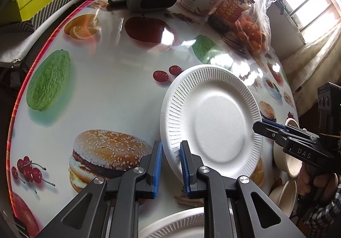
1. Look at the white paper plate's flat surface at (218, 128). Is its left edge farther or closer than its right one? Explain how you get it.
Normal (right, down, forward): (0.33, -0.20, -0.92)
Result: closer
